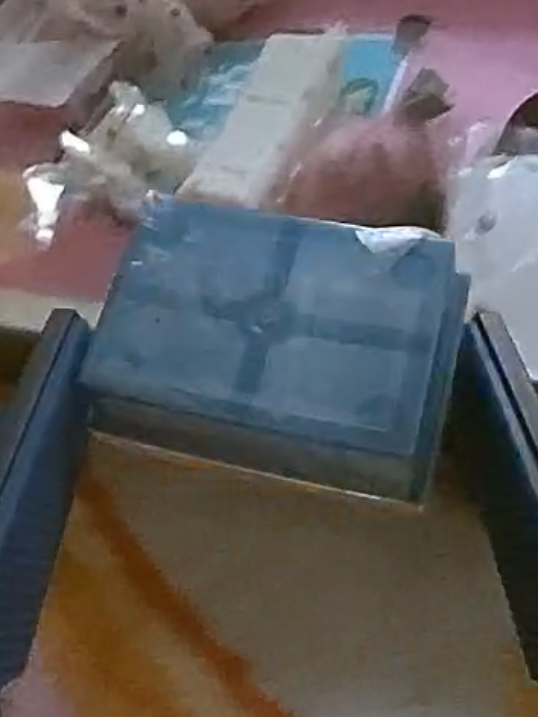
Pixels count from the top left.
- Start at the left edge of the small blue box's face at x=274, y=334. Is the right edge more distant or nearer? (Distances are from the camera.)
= nearer
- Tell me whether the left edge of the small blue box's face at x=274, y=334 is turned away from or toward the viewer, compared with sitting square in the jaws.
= away
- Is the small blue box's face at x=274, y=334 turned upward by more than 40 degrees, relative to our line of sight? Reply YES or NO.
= NO
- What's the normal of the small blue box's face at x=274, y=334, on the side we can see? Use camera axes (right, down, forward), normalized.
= (-0.16, -0.30, -0.94)
